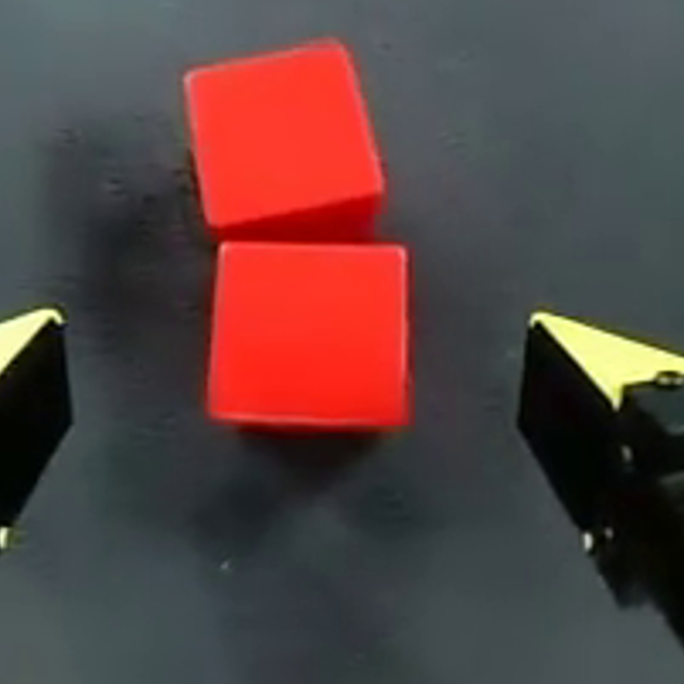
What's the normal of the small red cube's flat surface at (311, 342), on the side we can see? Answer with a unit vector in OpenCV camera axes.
(0.04, -0.13, -0.99)
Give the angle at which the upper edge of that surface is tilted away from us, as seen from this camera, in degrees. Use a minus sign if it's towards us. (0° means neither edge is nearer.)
7
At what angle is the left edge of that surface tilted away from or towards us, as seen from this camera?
0°
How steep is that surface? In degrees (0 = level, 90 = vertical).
1°
